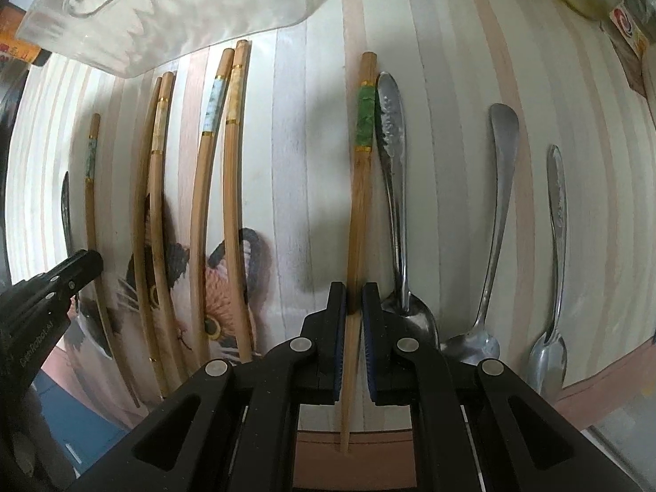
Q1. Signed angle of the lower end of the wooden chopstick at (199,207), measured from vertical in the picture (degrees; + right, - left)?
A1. -5

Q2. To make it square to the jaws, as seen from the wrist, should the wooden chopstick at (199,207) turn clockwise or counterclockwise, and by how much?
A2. Turn it 5° counterclockwise.

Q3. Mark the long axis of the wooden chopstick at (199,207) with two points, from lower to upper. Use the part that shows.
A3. (204,369) and (231,48)

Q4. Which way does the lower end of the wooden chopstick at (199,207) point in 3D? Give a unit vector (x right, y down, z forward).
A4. [-0.09, 0.99, 0.11]

